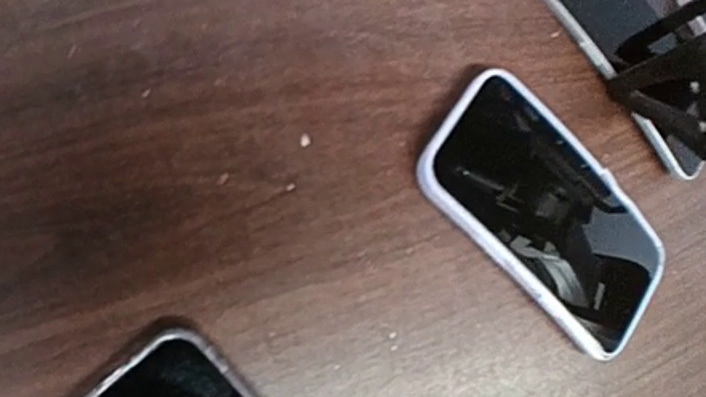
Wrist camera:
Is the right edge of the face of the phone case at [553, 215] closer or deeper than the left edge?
Deeper
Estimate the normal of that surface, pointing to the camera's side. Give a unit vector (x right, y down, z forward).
(0.30, -0.13, -0.95)
